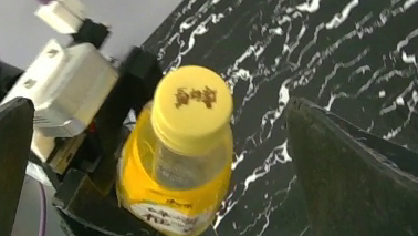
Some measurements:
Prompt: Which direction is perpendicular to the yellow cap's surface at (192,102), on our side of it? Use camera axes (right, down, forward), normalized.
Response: (0.03, -0.32, -0.95)

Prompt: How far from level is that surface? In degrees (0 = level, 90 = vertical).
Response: 39 degrees

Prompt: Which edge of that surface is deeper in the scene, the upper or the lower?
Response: upper

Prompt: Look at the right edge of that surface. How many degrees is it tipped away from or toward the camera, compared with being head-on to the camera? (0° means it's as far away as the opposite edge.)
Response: 0 degrees

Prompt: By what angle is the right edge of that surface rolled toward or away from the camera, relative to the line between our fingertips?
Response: toward by 3 degrees

